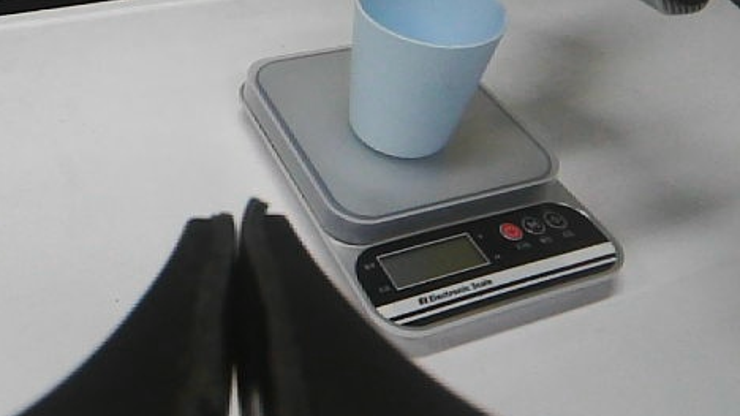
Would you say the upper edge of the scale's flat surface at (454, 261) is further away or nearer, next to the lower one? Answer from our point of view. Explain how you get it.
Normal (right, down, forward): x=0.22, y=-0.62, z=-0.75
Result: Further away
